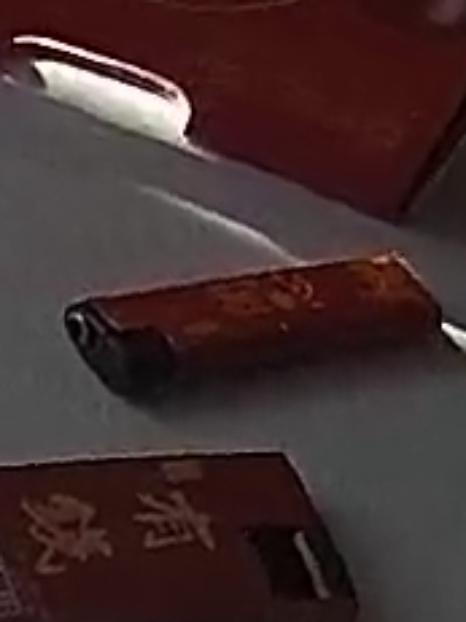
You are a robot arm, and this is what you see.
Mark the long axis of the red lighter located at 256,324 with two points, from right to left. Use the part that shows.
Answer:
438,298 and 75,359
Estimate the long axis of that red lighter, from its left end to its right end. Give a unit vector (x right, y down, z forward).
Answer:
(0.78, -0.19, 0.60)
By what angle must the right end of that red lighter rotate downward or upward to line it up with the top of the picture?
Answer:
Turn it 10 degrees down
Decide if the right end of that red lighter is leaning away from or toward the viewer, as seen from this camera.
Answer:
Away
